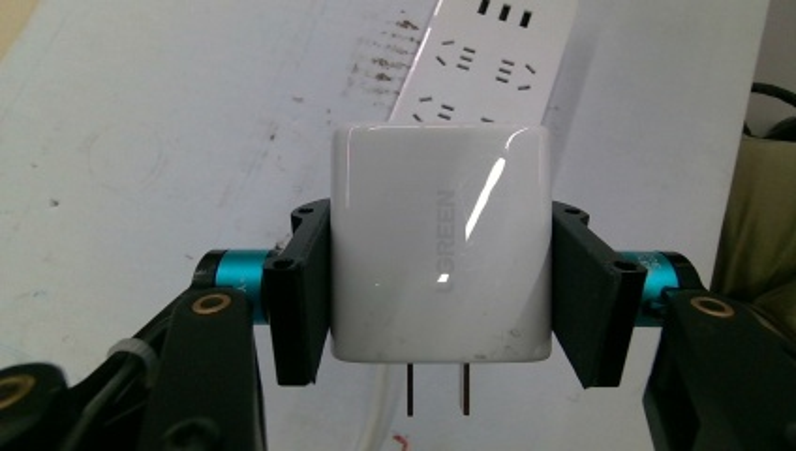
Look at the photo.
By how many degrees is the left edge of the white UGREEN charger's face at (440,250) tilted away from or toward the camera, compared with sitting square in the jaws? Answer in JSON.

{"direction": "away", "degrees": 1}

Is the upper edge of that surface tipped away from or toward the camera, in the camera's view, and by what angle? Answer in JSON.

{"direction": "toward", "degrees": 3}

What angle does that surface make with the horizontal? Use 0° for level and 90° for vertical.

13 degrees

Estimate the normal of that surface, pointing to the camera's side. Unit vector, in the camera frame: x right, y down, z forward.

x=-0.01, y=-0.01, z=-1.00

